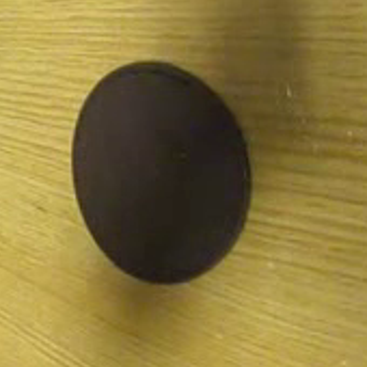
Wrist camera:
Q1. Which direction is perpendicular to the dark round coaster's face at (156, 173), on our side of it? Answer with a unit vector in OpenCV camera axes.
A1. x=-0.62, y=0.26, z=-0.74

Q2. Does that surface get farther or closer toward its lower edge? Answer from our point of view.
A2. Farther

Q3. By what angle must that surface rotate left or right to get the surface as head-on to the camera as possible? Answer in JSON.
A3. {"turn": "right", "degrees": 42}

